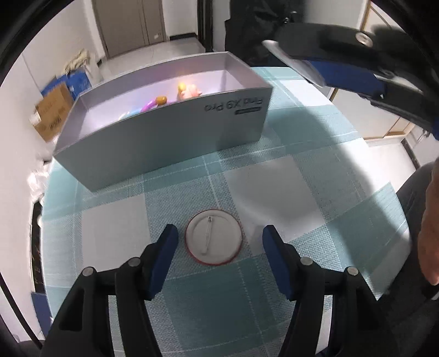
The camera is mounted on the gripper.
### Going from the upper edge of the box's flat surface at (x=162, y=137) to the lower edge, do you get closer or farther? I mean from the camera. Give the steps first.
Normal (right, down, forward): x=0.34, y=0.82, z=-0.47
Result: farther

